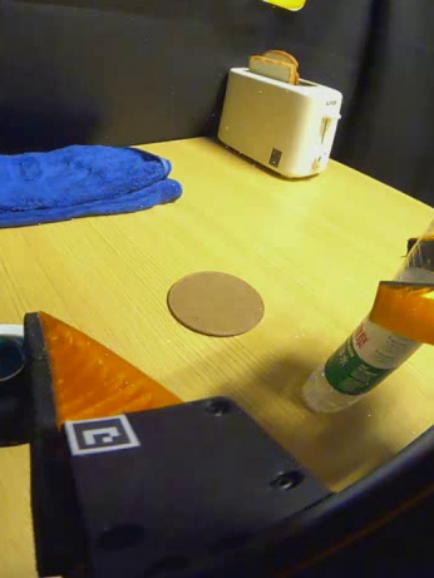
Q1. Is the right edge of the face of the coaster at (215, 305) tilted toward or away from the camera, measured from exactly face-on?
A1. Away.

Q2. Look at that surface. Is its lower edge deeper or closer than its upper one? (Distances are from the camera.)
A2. Closer.

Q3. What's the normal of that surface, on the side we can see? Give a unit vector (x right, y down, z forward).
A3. (0.31, -0.72, -0.62)

